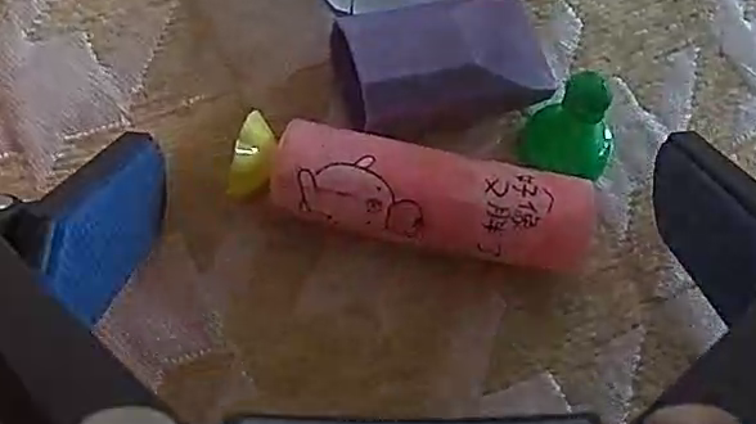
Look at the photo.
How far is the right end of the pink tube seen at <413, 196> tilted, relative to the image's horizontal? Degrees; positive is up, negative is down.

-13

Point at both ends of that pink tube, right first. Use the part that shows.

<595, 235> and <232, 150>

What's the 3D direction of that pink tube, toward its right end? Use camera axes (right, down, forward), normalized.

(0.97, 0.24, -0.02)

